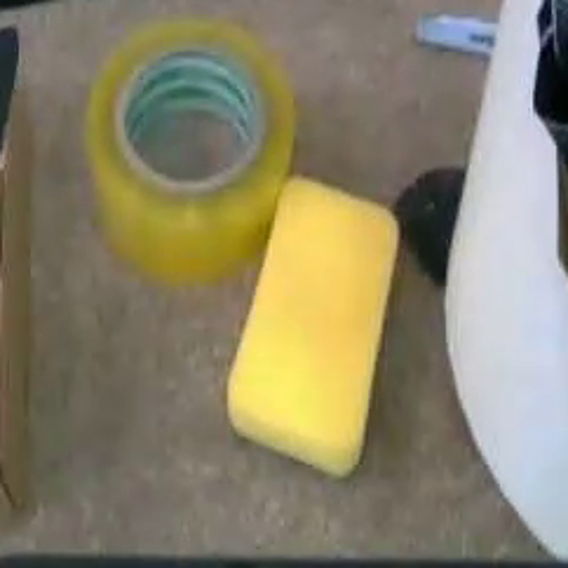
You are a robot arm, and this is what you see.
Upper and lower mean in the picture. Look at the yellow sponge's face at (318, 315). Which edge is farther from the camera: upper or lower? Upper.
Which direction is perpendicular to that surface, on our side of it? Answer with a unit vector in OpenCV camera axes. x=0.12, y=-0.50, z=-0.86
